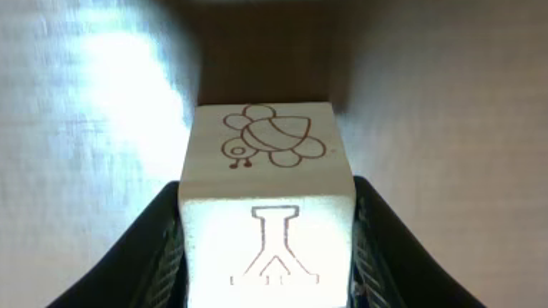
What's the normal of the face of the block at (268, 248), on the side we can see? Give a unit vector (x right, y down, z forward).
[0.06, 0.53, -0.85]
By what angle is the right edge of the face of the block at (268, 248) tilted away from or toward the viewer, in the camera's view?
Away by 4 deg
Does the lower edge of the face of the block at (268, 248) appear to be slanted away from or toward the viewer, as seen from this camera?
Away
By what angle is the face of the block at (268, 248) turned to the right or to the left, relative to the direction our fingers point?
Right by 2 deg
